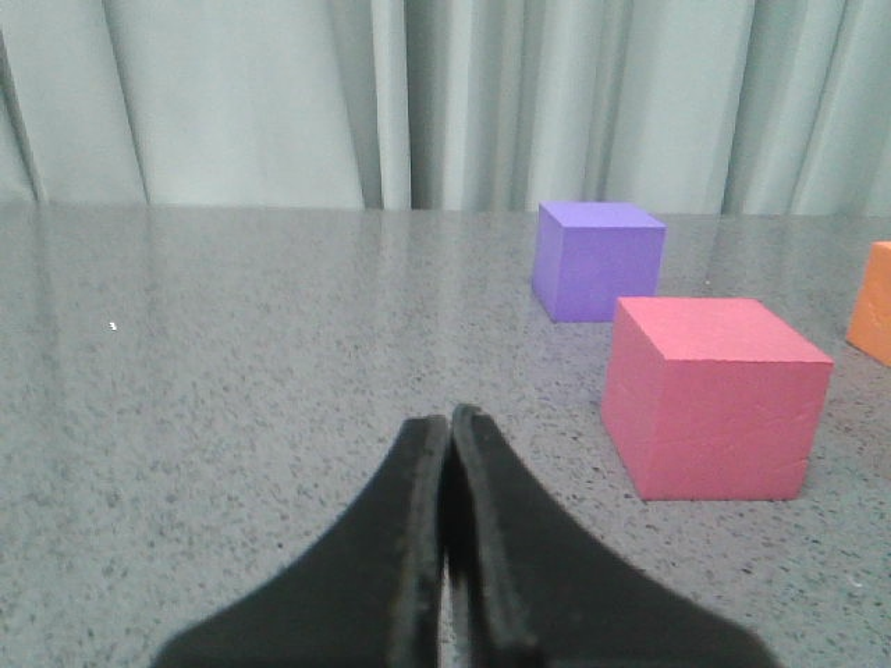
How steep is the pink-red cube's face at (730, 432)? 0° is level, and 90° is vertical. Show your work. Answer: Normal (right, down, forward): [0.03, 0.41, -0.91]
Up: [0.04, -0.91, -0.42]
Result: 90 degrees
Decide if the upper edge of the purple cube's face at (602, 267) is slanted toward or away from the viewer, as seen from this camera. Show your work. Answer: Normal (right, down, forward): [0.09, 0.42, -0.90]
Result: toward the viewer
